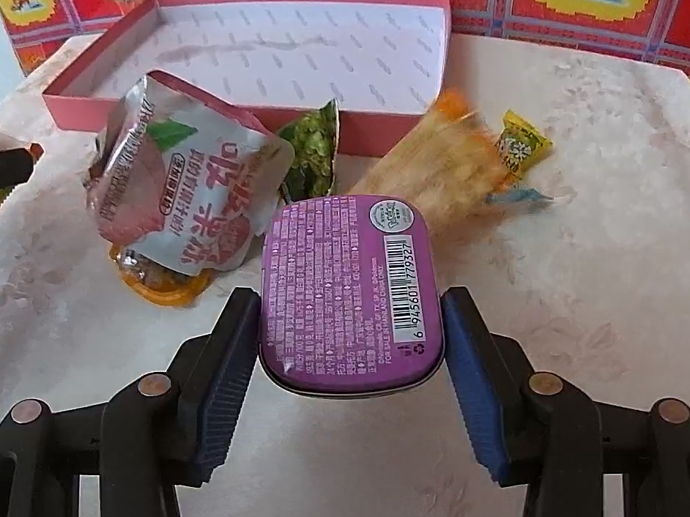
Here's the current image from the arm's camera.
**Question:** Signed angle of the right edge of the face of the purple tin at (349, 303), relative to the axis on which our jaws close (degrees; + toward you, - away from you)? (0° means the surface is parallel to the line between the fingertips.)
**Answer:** 3

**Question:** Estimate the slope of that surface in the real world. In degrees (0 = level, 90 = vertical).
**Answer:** 7 degrees

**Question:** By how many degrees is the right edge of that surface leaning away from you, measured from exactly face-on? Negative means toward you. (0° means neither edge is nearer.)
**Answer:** -4

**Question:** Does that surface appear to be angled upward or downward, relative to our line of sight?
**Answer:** up

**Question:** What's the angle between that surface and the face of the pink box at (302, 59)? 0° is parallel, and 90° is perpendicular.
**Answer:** 7 degrees

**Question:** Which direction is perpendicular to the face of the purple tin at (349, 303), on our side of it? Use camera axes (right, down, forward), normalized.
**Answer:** [-0.07, -0.46, -0.88]

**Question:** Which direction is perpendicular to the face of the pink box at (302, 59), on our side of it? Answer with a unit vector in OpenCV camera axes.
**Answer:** [-0.07, -0.56, -0.83]

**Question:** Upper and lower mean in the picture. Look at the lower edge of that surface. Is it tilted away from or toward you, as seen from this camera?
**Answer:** toward

